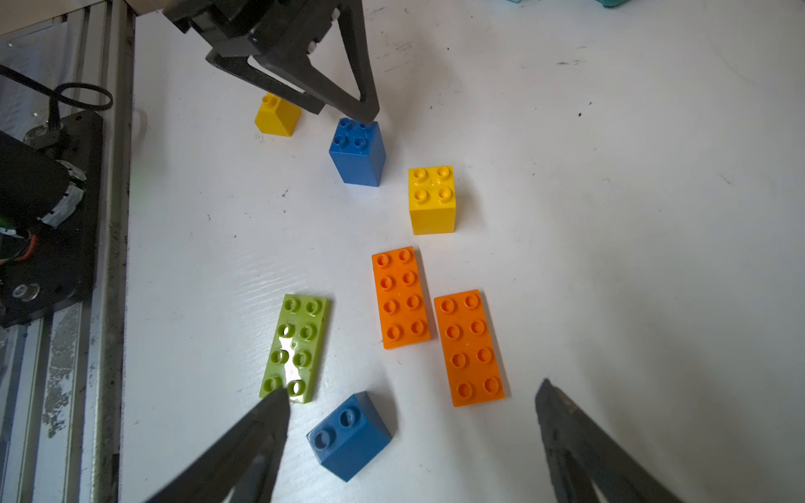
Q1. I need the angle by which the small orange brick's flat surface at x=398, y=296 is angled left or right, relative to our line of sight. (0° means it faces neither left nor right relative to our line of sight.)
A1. 8° left

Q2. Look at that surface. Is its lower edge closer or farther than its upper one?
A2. closer

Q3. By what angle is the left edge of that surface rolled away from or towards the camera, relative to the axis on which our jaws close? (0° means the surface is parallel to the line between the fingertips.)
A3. 6° away

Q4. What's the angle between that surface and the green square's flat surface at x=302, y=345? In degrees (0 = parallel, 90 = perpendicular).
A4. 3°

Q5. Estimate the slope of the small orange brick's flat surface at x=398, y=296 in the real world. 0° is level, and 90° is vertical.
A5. 3°

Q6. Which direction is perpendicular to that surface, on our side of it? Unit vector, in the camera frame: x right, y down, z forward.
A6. [-0.12, -0.33, -0.94]

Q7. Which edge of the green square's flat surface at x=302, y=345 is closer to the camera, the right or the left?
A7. right

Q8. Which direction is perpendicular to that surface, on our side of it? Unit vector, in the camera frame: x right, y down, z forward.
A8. [-0.07, -0.33, -0.94]

